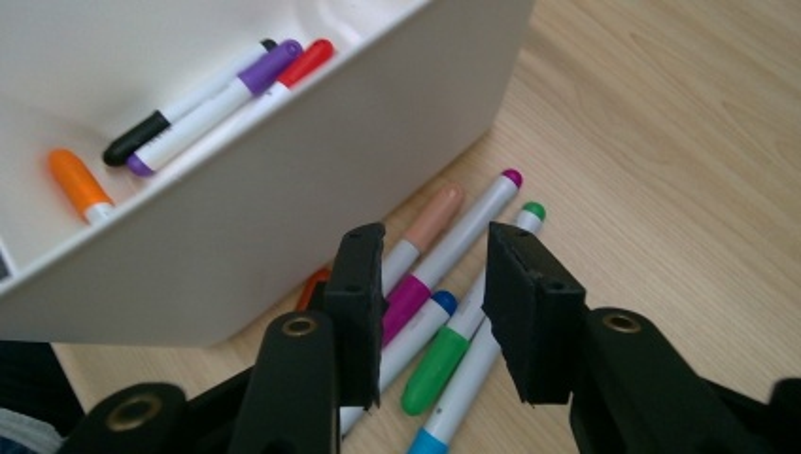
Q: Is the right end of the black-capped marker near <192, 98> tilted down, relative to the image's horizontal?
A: No
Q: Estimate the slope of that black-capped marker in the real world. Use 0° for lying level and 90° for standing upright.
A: 2 degrees
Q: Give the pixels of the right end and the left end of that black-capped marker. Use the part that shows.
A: <274, 41> and <103, 160>
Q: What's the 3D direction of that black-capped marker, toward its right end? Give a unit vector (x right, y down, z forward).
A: x=0.74, y=-0.64, z=0.21
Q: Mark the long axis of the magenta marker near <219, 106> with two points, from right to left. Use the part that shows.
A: <300, 45> and <132, 171>
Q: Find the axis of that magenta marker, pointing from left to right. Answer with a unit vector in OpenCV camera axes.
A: x=0.74, y=-0.65, z=0.17
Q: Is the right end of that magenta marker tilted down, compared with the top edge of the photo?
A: No
